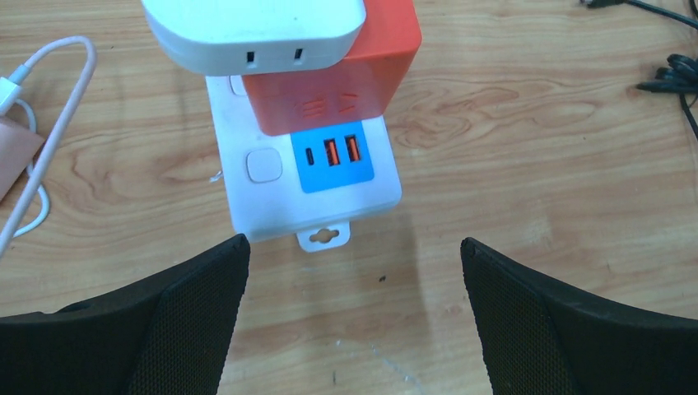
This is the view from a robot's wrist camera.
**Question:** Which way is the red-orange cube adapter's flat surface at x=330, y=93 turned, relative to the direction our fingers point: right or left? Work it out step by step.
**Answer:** Normal (right, down, forward): (0.22, 0.97, -0.12)
Fingers: (0.03, -0.76, 0.65)
Result: right

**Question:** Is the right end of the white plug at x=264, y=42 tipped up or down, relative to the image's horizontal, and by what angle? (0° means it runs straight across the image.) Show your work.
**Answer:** Ends: right x=365, y=41; left x=151, y=45
Result: up by 1°

